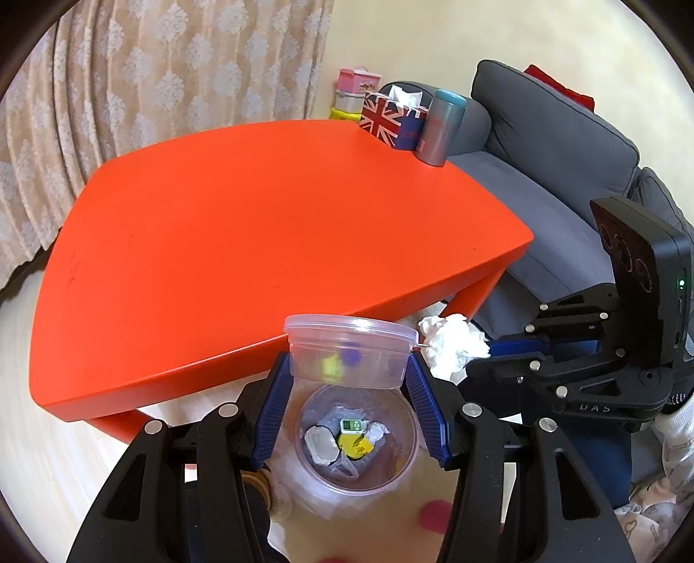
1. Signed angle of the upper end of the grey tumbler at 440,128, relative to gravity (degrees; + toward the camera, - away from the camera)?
0
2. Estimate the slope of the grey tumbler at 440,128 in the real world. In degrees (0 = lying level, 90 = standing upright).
90 degrees.
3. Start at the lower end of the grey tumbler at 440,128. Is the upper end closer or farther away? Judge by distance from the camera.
Closer.
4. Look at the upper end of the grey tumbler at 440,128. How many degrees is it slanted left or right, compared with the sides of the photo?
Right by 20 degrees.
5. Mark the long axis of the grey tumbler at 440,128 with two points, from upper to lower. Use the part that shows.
453,92 and 427,164
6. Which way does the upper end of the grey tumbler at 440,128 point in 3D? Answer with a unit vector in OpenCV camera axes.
x=0.18, y=-0.65, z=-0.74
